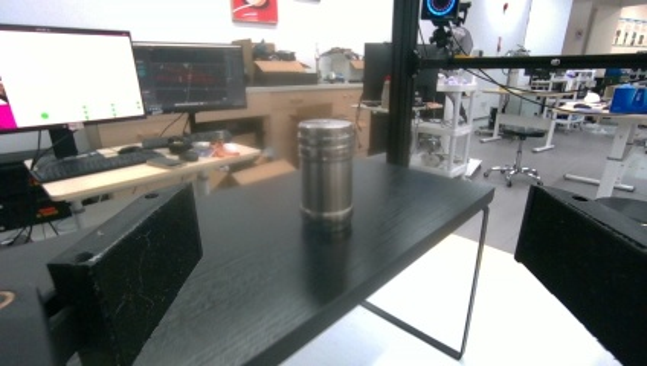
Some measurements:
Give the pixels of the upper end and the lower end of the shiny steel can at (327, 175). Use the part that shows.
(327, 119) and (328, 231)
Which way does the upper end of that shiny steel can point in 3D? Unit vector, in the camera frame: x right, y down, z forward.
(-0.01, -0.95, -0.30)
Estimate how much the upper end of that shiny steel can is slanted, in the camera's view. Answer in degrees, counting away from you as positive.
-17
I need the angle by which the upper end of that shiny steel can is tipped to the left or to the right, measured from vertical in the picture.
1 degree left.
